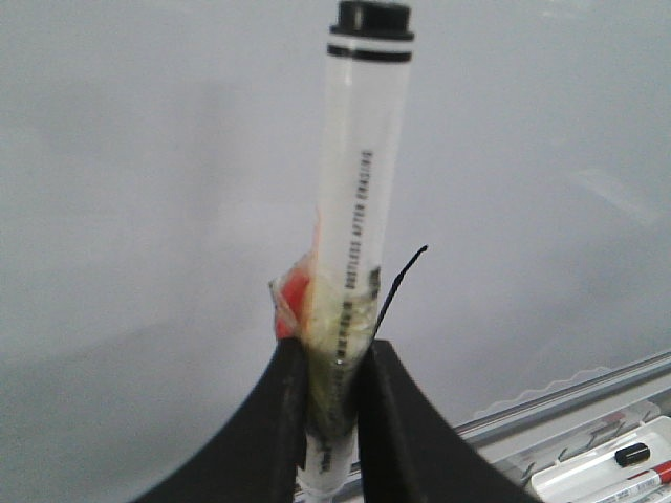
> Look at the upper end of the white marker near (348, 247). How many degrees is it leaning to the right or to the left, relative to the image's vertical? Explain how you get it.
Ends: upper (376, 1); lower (319, 501)
Result: right by 7 degrees
